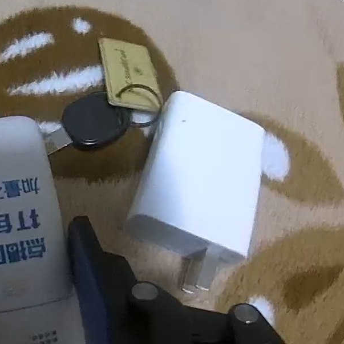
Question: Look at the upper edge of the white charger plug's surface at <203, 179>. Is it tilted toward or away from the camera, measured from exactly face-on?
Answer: Away

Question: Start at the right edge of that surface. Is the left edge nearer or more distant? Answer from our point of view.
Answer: Nearer

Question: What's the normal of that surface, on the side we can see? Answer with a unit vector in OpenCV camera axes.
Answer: x=0.35, y=-0.42, z=-0.84

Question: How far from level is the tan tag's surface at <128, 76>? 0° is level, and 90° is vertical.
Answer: 9°

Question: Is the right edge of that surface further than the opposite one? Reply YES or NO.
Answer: YES

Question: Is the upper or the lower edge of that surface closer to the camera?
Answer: Lower

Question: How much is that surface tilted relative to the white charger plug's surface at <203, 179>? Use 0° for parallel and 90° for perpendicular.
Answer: 8°

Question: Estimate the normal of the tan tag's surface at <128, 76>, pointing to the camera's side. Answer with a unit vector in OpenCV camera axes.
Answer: x=0.42, y=-0.51, z=-0.75

